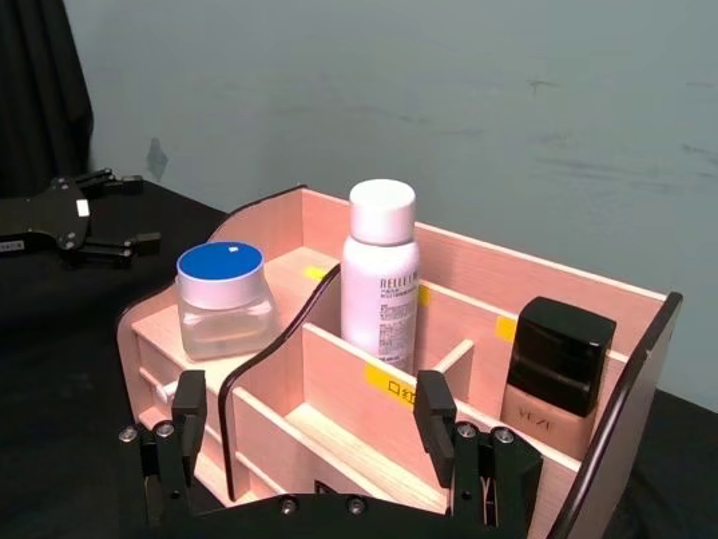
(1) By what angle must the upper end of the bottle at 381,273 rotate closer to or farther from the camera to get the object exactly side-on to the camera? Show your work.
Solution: Ends: upper 386,179; lower 375,370
Axis, lower to upper (right, down, forward): (0.04, -0.92, -0.39)
Result: turn it farther from the camera by 24 deg
